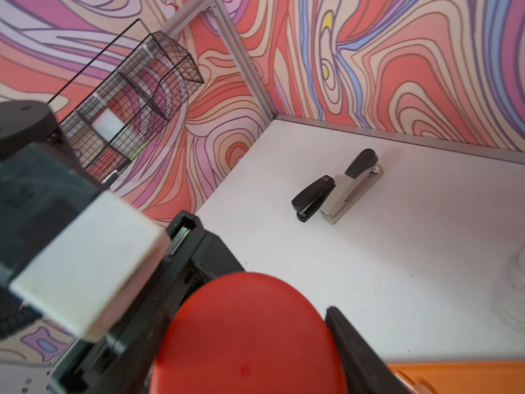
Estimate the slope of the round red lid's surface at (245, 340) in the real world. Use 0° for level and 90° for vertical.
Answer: 29°
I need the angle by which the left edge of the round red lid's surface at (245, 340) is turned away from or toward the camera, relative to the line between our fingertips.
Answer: Away by 1°
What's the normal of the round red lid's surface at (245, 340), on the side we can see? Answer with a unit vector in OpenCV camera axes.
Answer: (0.03, -0.57, -0.82)
